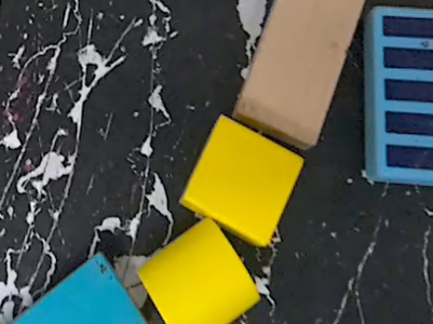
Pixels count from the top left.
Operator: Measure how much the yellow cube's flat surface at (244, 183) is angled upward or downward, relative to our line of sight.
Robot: upward by 4 degrees
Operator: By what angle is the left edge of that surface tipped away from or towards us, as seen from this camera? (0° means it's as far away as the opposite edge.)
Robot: towards us by 6 degrees
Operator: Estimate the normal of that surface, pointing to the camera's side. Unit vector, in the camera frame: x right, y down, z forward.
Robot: (0.08, -0.10, -0.99)
